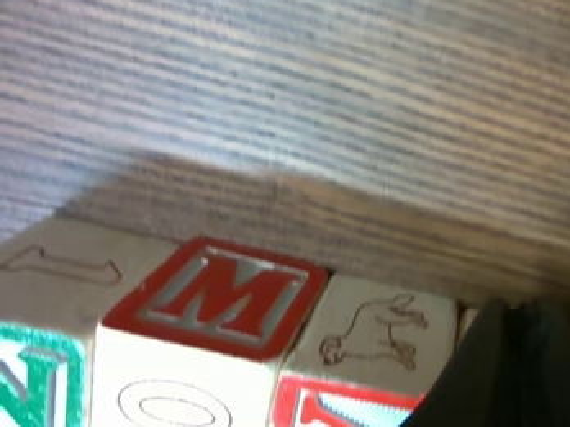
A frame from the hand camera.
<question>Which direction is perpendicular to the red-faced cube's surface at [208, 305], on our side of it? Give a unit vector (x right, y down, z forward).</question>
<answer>(0.10, -0.85, -0.51)</answer>
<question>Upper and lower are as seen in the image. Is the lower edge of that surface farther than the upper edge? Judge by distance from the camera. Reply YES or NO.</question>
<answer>NO</answer>
